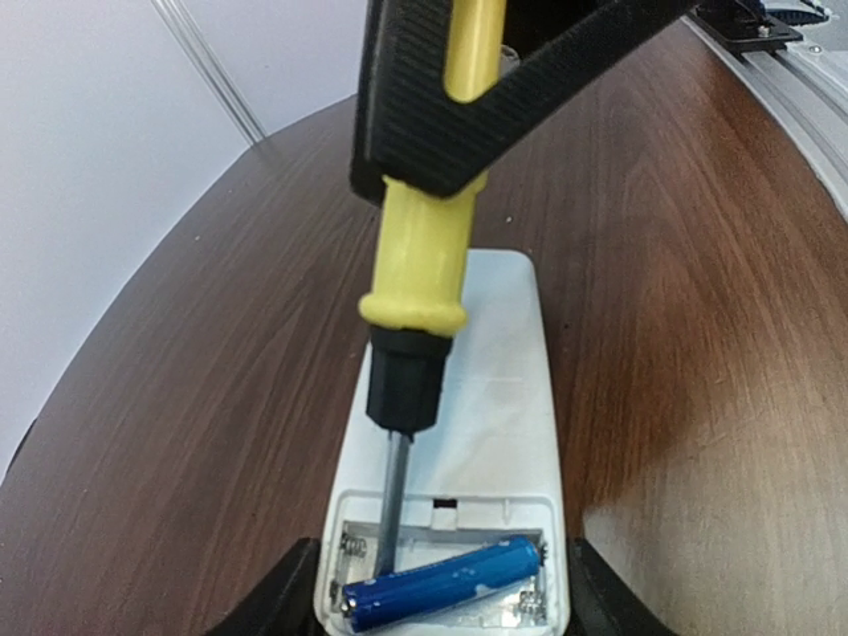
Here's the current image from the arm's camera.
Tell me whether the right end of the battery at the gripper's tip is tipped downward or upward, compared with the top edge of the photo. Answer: Up
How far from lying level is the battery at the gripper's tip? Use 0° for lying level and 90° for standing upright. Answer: 25°
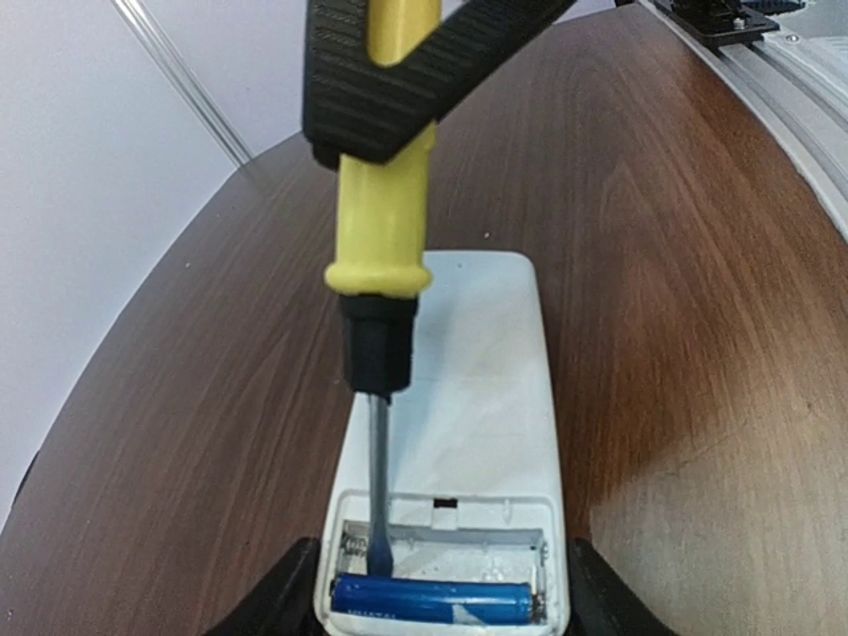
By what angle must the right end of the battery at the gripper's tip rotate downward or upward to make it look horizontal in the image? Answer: Turn it 4° up
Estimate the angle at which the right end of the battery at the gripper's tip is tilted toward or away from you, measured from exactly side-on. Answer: 5° toward
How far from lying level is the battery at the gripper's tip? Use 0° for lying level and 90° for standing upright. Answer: 23°
